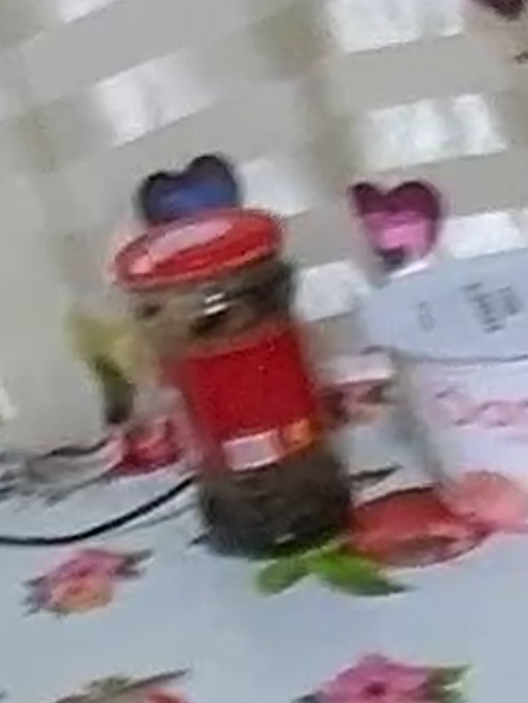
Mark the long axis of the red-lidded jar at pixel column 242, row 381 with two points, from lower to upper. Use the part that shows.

column 291, row 549 and column 190, row 215

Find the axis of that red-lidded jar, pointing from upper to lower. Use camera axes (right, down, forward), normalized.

(0.24, 0.90, 0.36)

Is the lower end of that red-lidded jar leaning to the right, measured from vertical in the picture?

yes

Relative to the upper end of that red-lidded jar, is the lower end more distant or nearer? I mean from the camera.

more distant

